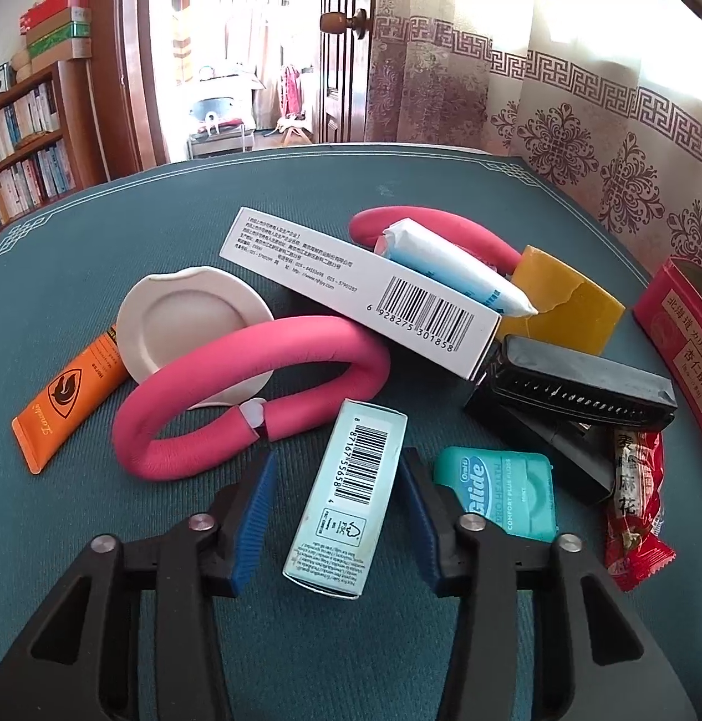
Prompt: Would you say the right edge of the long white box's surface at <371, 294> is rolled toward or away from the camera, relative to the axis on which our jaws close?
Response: toward the camera

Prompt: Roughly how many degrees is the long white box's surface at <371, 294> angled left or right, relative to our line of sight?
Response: 13 degrees left

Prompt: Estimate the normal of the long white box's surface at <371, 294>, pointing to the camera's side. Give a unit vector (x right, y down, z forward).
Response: (-0.28, -0.05, -0.96)

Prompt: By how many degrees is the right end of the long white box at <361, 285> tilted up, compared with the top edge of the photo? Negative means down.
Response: -25

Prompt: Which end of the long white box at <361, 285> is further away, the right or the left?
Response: the left end

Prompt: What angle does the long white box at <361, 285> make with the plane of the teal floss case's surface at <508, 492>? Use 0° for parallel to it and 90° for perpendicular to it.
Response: 1 degree

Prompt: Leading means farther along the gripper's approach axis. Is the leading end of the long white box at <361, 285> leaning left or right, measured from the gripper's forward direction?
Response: left

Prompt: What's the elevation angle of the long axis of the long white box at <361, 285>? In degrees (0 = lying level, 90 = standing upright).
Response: 1 degree

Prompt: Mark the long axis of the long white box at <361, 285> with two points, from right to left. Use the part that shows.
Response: <490, 350> and <229, 229>

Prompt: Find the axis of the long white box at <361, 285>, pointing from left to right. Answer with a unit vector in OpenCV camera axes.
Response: (0.84, 0.47, -0.27)

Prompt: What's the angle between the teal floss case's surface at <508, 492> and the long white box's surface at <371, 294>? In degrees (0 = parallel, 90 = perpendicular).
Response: 41 degrees

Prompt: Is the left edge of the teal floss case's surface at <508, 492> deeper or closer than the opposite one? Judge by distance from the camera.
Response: closer

